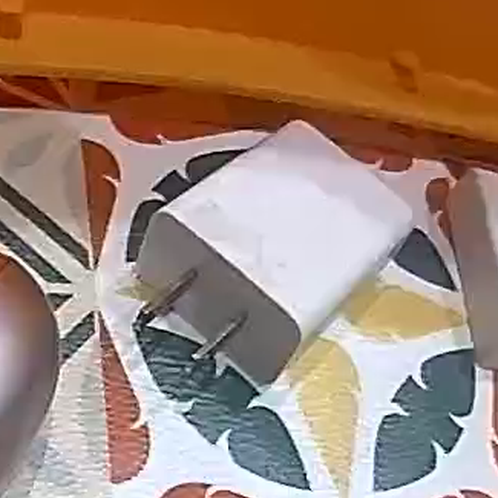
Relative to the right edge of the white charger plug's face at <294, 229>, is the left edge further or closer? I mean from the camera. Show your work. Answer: Normal (right, down, forward): x=0.33, y=-0.59, z=-0.74
Result: Closer
